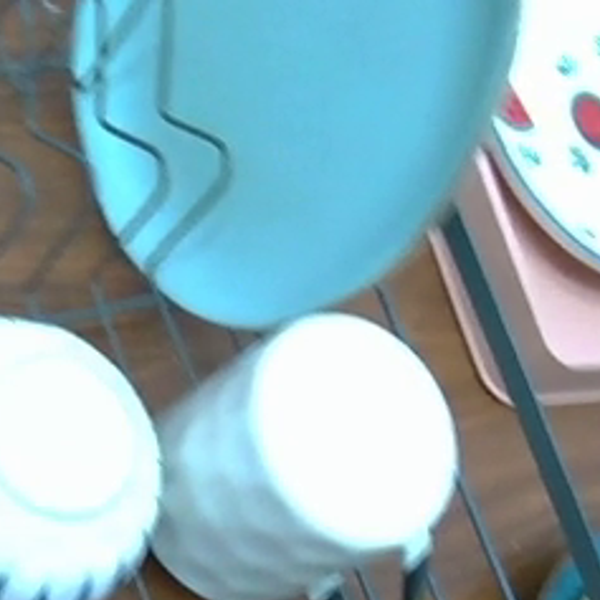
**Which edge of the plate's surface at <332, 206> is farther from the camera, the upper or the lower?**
upper

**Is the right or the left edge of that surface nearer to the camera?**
right

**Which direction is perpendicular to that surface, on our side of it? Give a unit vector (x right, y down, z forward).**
x=-0.58, y=-0.09, z=-0.81

